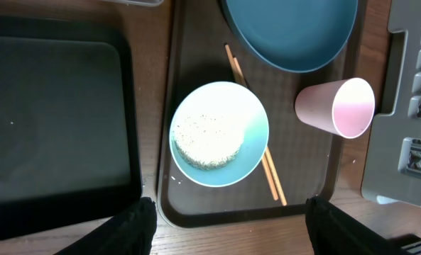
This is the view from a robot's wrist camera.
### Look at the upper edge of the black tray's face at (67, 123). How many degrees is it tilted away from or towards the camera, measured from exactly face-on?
7° towards.

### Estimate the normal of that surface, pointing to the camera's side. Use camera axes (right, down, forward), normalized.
(0.34, 0.14, -0.93)

